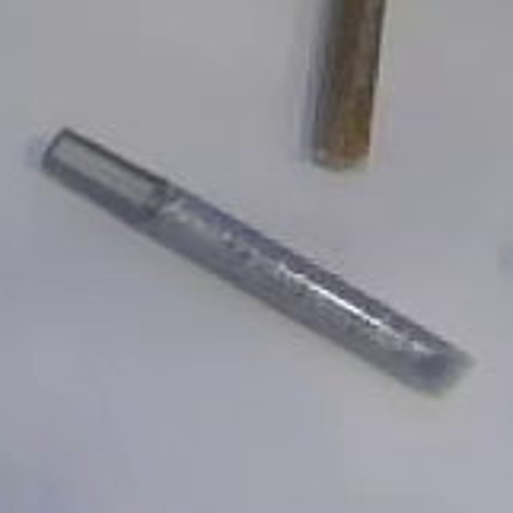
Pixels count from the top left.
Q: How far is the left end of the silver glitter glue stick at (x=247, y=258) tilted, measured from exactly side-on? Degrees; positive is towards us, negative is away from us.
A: 16
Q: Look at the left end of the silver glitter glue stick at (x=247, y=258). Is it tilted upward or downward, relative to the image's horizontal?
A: Up.
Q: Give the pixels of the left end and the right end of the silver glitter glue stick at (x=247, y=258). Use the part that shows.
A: (x=50, y=145) and (x=458, y=379)
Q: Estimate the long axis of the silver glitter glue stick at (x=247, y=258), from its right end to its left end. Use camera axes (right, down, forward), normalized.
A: x=-0.81, y=-0.52, z=-0.27
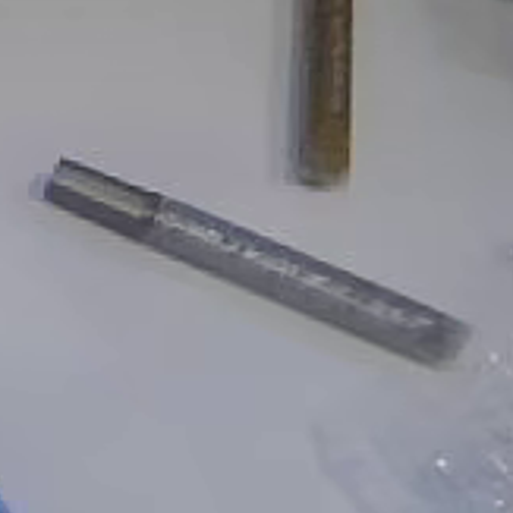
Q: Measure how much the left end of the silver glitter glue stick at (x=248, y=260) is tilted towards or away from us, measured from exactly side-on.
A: Towards by 8°.
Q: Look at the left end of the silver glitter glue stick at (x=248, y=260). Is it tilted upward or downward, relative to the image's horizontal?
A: Up.
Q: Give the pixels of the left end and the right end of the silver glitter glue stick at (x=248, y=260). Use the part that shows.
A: (x=50, y=177) and (x=460, y=349)
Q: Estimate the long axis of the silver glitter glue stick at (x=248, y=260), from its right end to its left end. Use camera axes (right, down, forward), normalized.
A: x=-0.89, y=-0.44, z=-0.14
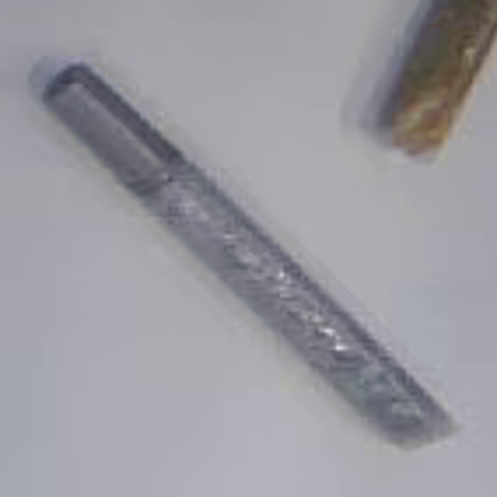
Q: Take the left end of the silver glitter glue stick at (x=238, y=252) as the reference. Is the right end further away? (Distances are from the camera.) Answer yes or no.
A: Yes.
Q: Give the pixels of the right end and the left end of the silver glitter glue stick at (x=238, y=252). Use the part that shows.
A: (x=432, y=444) and (x=59, y=74)
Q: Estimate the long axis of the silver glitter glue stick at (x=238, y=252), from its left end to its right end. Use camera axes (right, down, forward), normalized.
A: x=0.60, y=0.66, z=0.46
